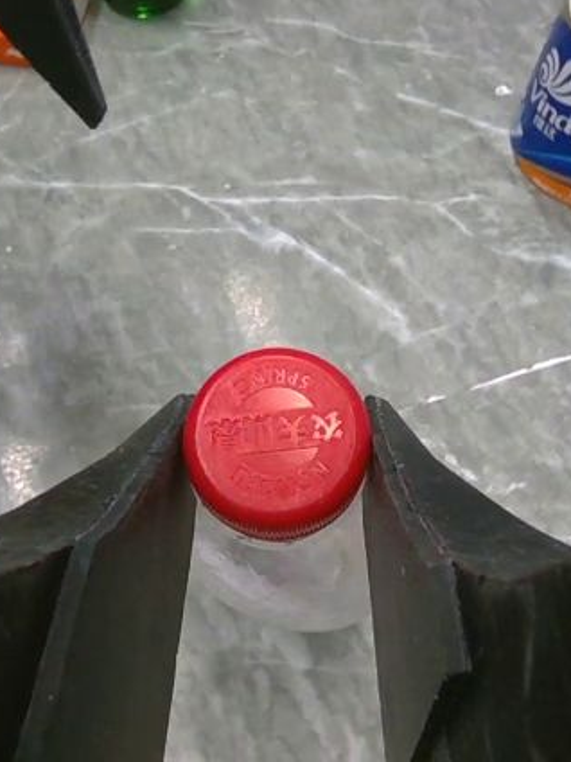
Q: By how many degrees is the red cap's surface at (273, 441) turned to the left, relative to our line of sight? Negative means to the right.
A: 4
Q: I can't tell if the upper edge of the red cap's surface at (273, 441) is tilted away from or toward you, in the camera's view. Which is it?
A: Away from me.
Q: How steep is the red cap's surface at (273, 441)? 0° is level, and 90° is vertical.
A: 8 degrees.
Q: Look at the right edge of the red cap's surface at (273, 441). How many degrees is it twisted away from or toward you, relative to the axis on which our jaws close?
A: 1 degree toward me.
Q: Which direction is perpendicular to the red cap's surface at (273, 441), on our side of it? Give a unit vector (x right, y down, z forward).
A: (-0.05, -0.46, -0.89)
